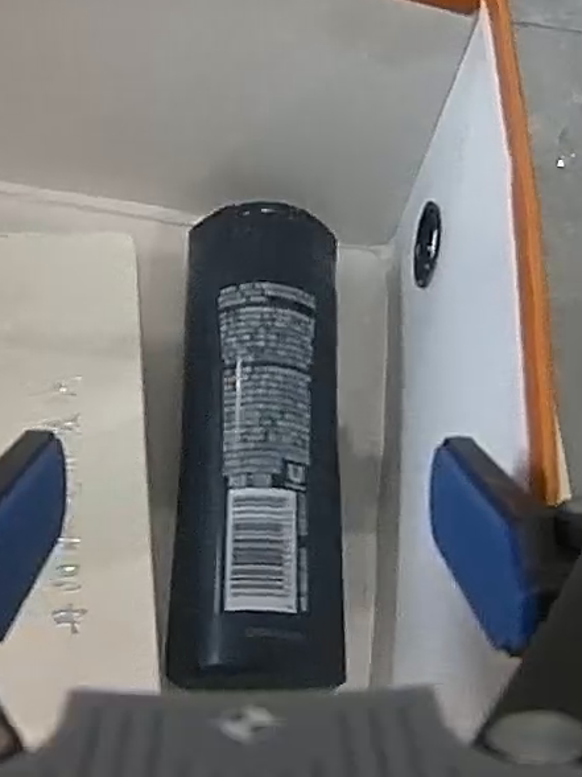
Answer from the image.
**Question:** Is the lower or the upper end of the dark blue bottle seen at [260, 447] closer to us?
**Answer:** Lower

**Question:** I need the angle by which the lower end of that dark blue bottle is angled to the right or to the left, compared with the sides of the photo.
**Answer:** 0 degrees

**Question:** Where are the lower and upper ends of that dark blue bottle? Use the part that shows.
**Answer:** [261, 689] and [259, 202]

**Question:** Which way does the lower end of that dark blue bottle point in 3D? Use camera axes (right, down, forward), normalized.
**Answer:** [0.02, 0.87, -0.49]

